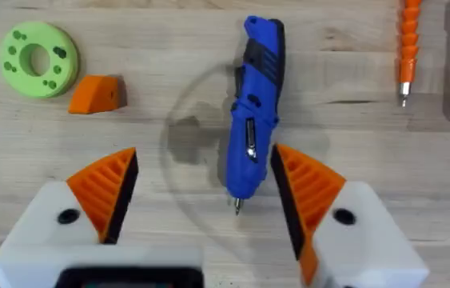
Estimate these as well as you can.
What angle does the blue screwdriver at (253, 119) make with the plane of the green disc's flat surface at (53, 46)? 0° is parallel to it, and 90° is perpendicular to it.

4 degrees

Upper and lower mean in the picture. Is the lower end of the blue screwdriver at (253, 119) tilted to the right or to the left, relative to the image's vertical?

to the left

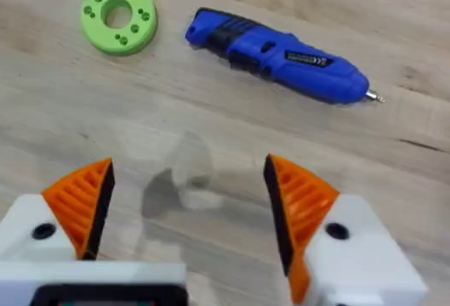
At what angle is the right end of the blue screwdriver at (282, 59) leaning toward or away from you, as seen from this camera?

away from me by 2 degrees

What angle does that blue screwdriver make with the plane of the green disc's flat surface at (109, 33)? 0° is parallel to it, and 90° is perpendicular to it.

3 degrees

